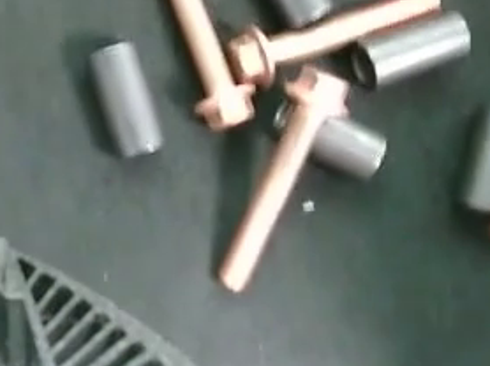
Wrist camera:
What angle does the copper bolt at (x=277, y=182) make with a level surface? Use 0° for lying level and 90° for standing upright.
19 degrees
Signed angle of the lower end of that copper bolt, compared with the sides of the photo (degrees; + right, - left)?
-26
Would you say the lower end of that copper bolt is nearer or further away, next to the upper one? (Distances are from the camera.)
further away
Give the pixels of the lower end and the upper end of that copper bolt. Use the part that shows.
(x=226, y=287) and (x=330, y=75)
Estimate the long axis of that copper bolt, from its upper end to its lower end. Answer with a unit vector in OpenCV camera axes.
(-0.41, 0.88, 0.23)
